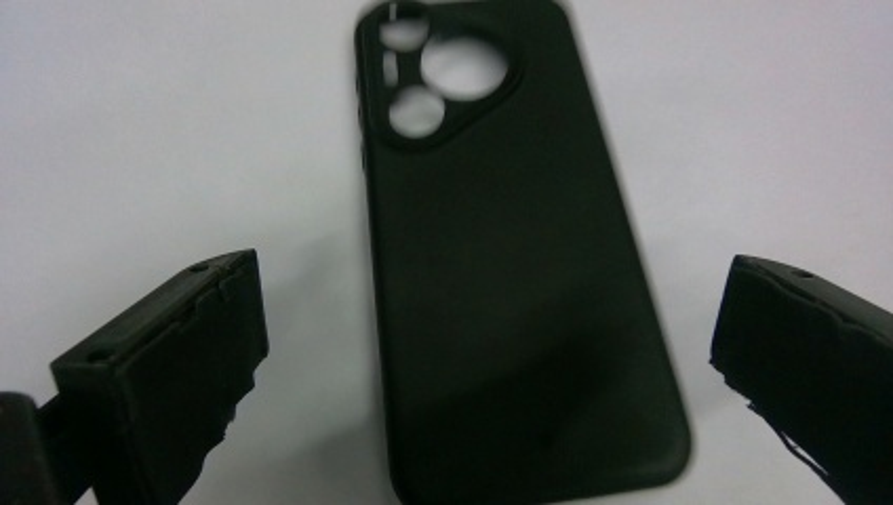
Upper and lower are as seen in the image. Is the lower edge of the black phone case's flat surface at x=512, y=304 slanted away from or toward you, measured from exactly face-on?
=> Toward me
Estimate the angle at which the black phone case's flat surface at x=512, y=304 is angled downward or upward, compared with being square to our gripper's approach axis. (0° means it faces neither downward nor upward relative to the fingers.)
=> 35 degrees upward
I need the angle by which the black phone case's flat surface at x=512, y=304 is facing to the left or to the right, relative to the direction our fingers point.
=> 2 degrees to the right
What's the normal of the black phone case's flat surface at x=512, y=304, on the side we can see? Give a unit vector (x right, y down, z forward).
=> (0.02, -0.30, -0.95)
